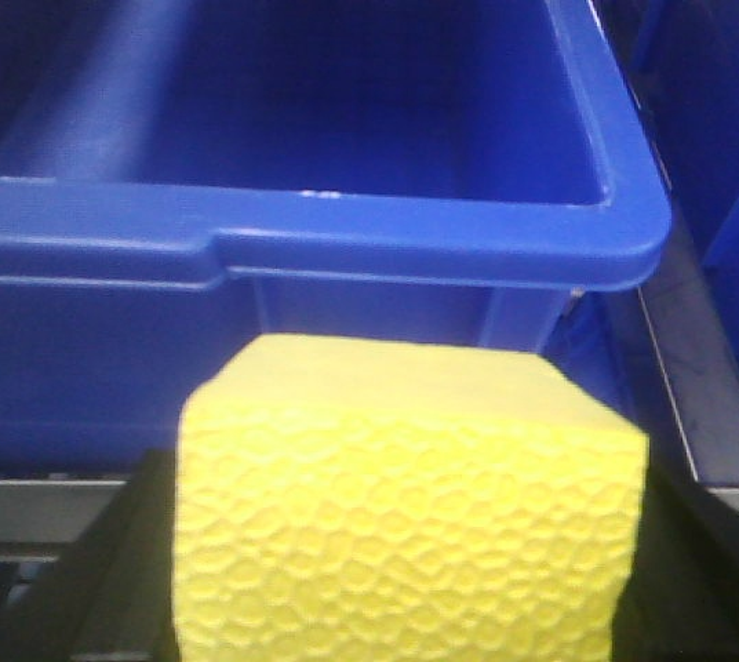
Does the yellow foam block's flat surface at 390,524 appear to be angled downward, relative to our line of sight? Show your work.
Normal (right, down, forward): [0.07, 0.13, -0.99]
Result: yes

